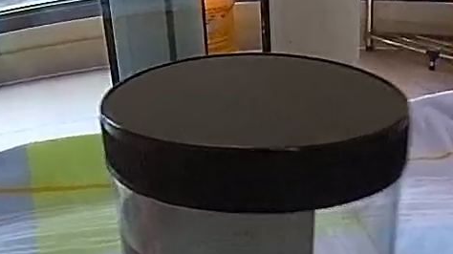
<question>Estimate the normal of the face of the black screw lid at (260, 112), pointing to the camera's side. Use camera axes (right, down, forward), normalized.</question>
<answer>x=-0.04, y=-0.92, z=-0.38</answer>
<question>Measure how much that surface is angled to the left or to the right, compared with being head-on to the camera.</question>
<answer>2° left</answer>
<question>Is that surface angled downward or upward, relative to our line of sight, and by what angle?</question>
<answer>69° up</answer>
